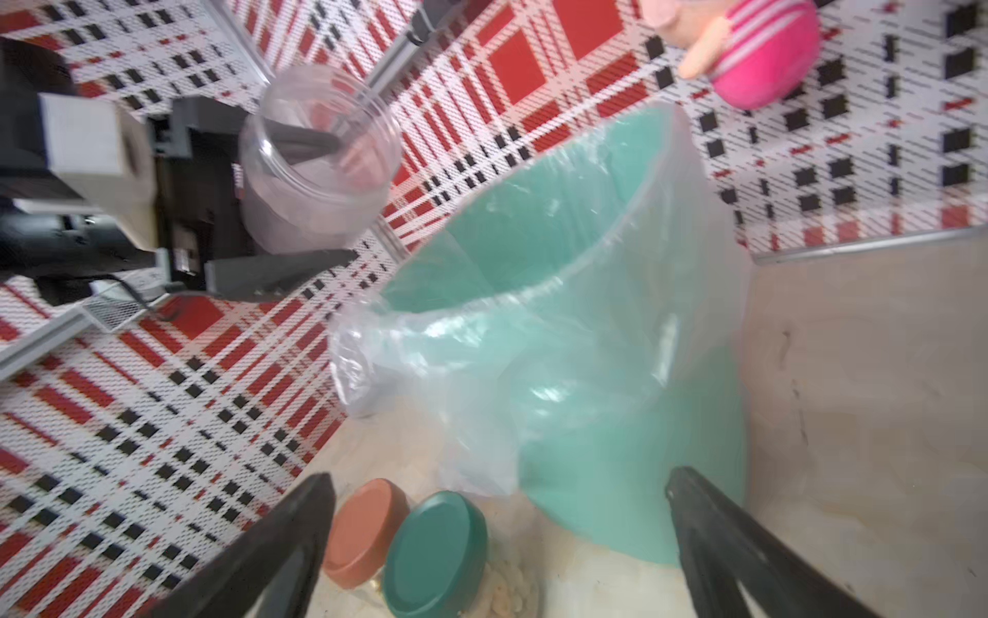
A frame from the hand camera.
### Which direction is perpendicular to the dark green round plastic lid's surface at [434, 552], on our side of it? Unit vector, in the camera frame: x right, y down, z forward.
(-0.54, -0.72, -0.44)

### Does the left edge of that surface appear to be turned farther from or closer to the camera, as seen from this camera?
Farther from the camera.

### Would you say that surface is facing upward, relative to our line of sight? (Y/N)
Y

